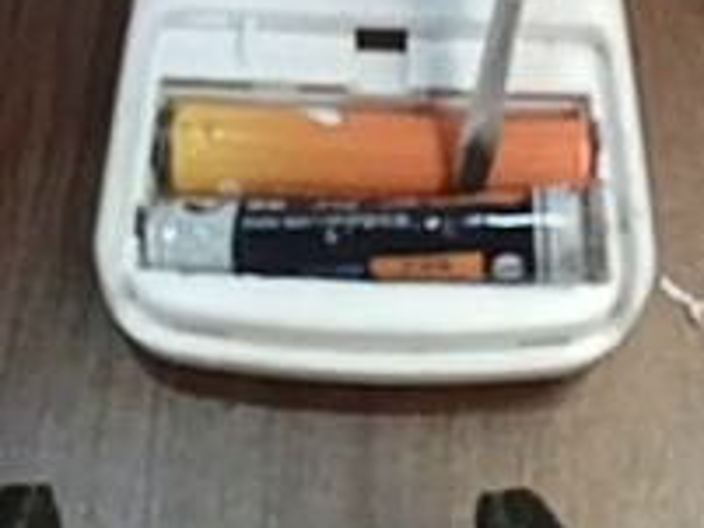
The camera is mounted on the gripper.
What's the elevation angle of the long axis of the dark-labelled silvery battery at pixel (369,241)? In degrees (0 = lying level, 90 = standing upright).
0°.
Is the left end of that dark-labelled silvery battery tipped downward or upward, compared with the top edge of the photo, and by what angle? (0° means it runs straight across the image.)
Up by 1°.
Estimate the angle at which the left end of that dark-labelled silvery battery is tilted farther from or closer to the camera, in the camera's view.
Closer by 3°.
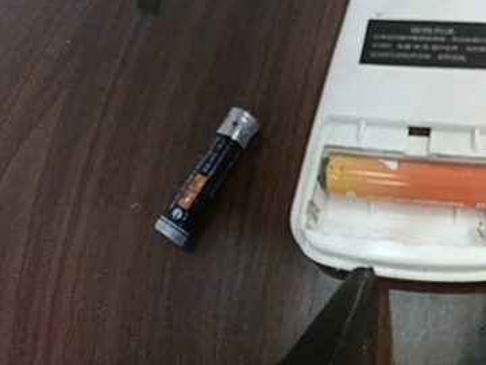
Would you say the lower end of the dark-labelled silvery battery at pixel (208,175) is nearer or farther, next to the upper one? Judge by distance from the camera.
Nearer.
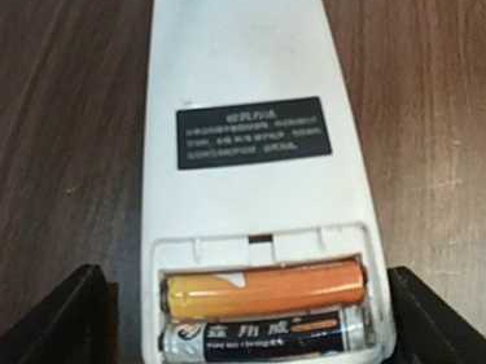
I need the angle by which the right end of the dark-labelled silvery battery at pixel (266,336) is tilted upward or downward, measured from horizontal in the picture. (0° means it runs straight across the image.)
Up by 3°.
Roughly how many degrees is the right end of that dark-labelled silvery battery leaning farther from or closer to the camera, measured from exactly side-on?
Closer by 3°.
